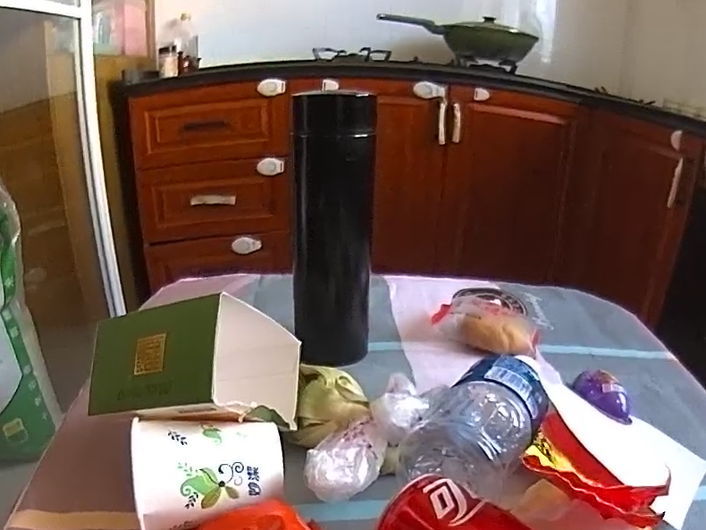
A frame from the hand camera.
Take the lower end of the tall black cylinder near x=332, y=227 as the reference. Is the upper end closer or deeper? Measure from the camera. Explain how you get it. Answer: Ends: upper x=333, y=91; lower x=333, y=366
Axis, lower to upper (right, down, forward): [0.01, -0.95, -0.32]
Result: Closer.
